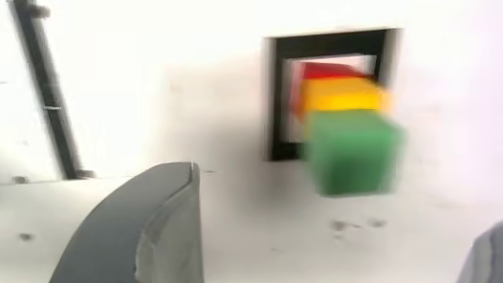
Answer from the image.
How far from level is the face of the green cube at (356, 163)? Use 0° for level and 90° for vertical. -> 3°.
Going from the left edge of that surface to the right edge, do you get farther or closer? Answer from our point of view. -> Farther.
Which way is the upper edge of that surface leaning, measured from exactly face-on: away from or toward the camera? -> Toward the camera.
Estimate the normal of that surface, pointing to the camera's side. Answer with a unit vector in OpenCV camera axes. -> x=0.12, y=0.35, z=-0.93
